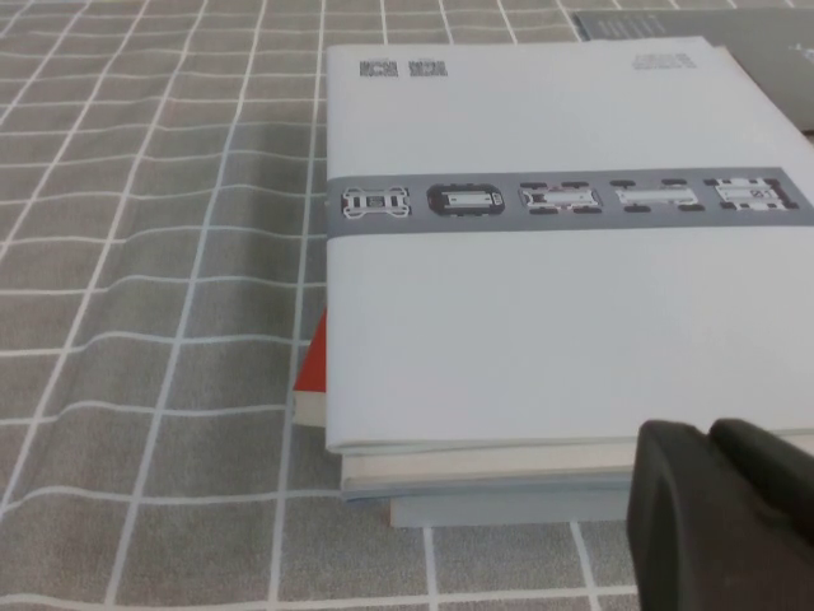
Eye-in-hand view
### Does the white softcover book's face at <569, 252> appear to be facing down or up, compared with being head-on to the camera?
Up

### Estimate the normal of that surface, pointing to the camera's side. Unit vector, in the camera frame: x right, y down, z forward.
[0.02, -0.76, -0.65]

